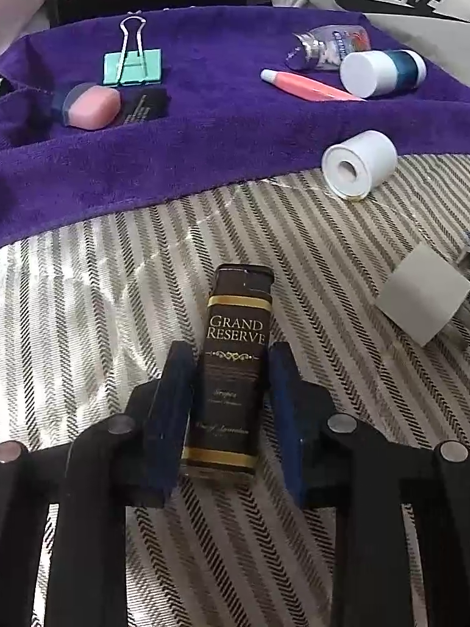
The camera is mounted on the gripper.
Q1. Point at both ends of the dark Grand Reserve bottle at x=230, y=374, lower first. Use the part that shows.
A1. x=214, y=483 and x=245, y=264

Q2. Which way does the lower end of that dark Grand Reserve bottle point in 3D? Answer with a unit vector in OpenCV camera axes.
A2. x=-0.13, y=0.91, z=-0.40

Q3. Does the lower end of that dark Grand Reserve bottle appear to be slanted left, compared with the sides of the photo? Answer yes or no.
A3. yes

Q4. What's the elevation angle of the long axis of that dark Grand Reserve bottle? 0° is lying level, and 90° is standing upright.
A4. 7°

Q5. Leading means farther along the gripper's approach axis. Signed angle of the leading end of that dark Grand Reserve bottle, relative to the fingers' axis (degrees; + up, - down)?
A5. 43

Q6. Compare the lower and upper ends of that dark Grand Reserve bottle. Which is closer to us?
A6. the lower end

